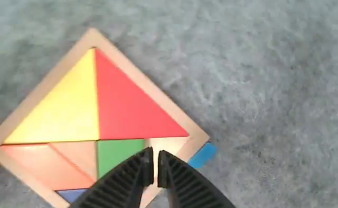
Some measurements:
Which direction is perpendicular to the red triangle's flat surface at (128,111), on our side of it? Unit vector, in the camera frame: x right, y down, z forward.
x=0.11, y=0.00, z=-0.99
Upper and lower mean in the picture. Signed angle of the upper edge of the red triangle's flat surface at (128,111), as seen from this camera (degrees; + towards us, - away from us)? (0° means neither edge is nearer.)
2
